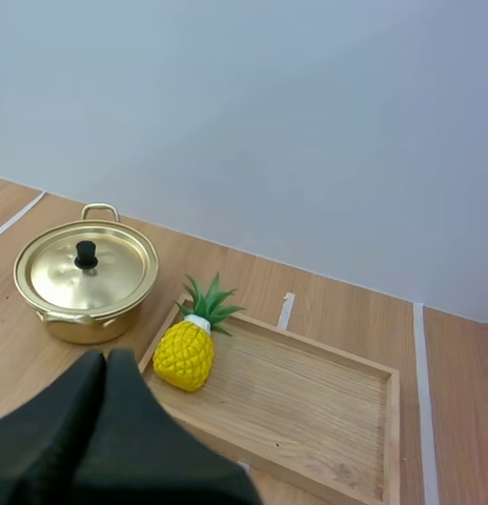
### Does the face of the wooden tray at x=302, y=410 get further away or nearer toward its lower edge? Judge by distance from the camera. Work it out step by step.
Normal (right, down, forward): x=0.17, y=-0.76, z=-0.63
Result: nearer

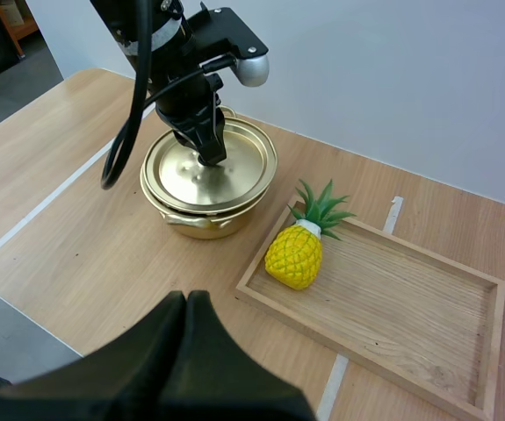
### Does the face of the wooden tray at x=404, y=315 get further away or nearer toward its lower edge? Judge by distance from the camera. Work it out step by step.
Normal (right, down, forward): x=0.03, y=-0.61, z=-0.79
Result: nearer

